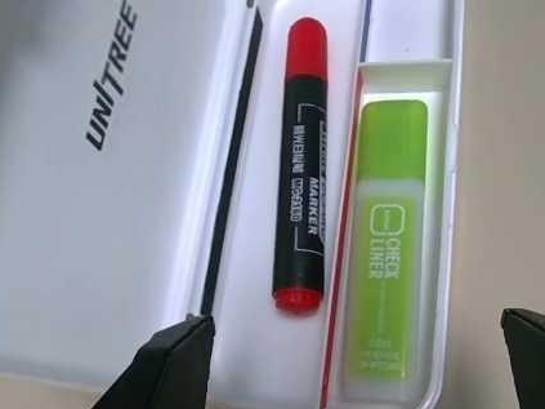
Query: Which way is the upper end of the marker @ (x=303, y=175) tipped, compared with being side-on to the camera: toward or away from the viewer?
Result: away
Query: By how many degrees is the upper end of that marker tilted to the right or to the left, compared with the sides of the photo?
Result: right by 2°
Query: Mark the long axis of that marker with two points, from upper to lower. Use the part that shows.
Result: (x=310, y=18) and (x=297, y=313)
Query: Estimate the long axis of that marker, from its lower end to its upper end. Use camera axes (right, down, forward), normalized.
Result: (0.06, -0.88, 0.47)
